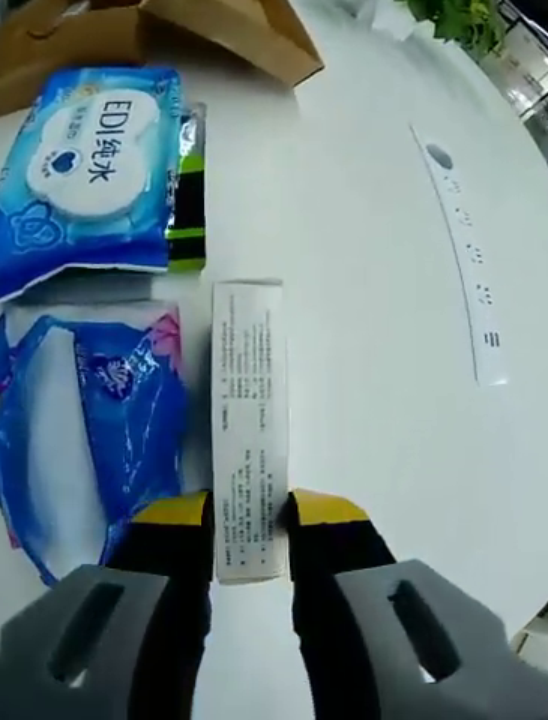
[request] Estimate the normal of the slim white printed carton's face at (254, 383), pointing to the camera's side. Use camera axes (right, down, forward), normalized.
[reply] [0.15, -0.10, -0.98]
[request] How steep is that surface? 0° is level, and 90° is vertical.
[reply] 8°
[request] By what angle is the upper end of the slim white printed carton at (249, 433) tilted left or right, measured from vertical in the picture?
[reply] 0°
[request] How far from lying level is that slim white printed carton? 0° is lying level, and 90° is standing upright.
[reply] 1°
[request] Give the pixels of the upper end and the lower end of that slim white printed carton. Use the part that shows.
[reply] (250, 279) and (249, 584)
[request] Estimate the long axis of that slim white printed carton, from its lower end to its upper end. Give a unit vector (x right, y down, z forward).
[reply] [-0.01, -0.99, 0.16]
